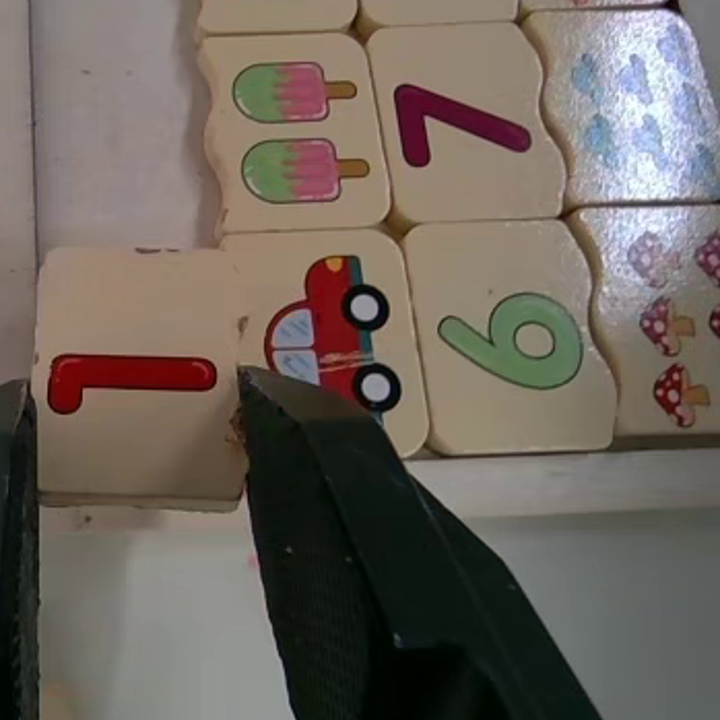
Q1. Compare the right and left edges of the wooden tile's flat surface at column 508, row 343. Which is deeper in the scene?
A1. The right edge.

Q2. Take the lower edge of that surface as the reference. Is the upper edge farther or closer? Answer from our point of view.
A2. Farther.

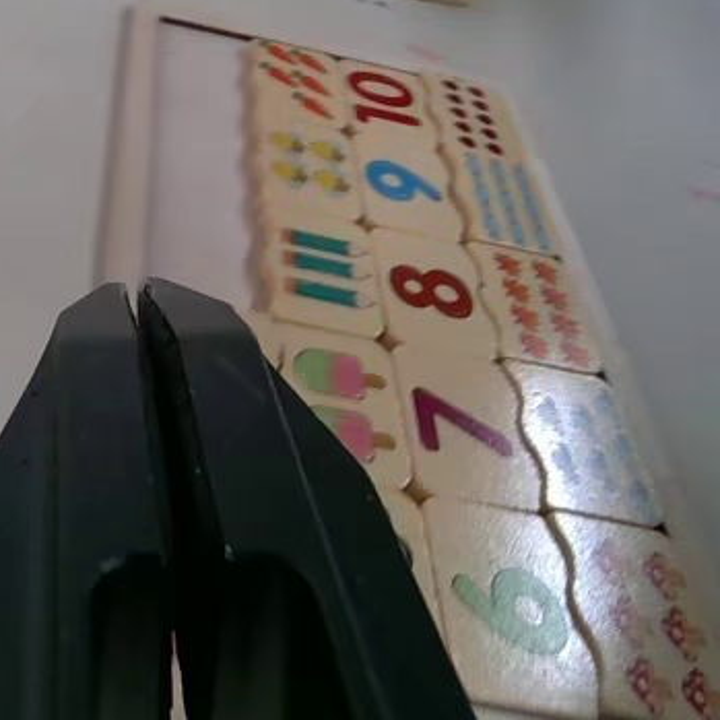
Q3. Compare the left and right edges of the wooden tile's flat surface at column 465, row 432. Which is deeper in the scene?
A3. The right edge.

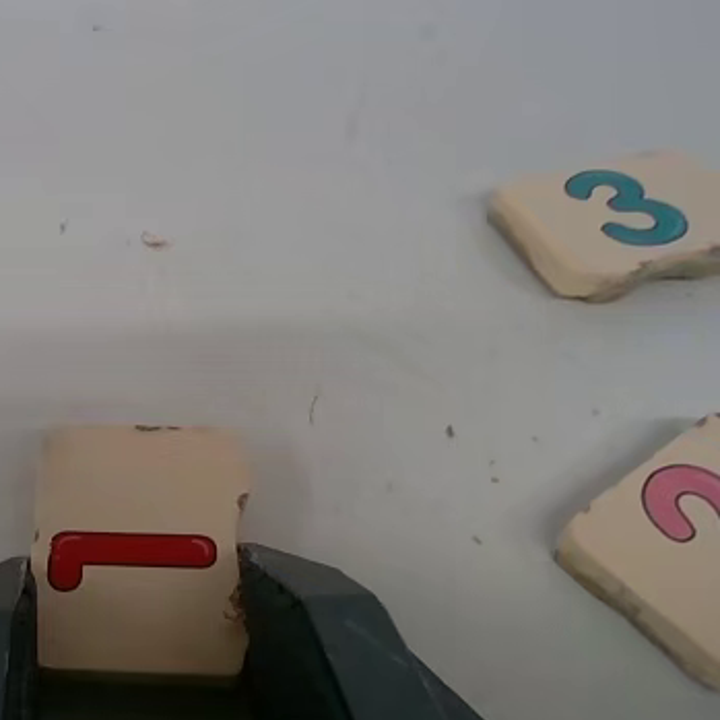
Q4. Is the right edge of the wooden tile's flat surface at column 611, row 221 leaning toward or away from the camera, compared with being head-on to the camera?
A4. Away from the camera.

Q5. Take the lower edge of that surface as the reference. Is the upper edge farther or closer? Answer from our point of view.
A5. Farther.

